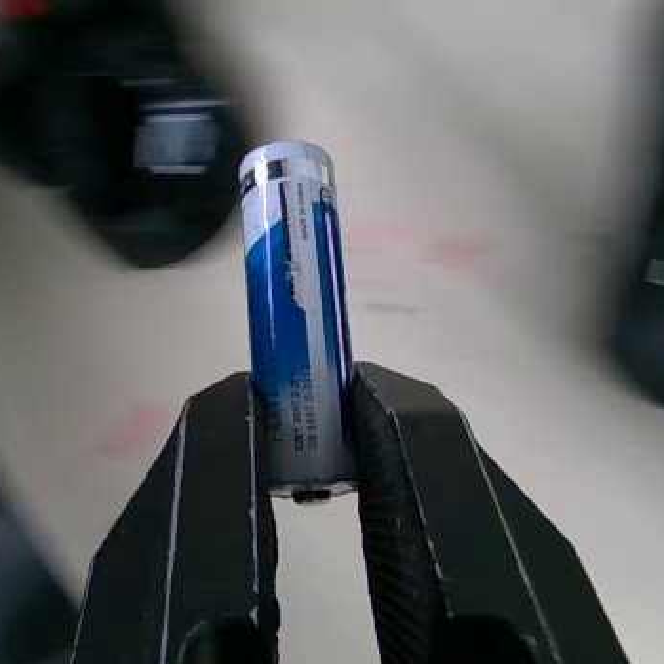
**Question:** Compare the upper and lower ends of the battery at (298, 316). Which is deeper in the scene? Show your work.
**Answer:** Ends: upper (278, 142); lower (317, 489)
Axis, lower to upper (right, down, forward): x=-0.12, y=-0.92, z=0.36
Result: upper

